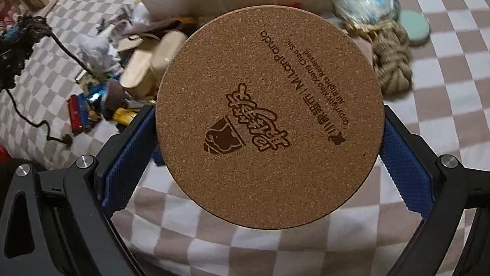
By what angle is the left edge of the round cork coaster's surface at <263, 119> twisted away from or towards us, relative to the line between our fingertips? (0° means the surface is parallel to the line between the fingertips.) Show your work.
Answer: Normal (right, down, forward): x=-0.14, y=0.11, z=-0.98
Line between the fingertips: x=1.00, y=0.02, z=-0.08
Result: 3 degrees away from us
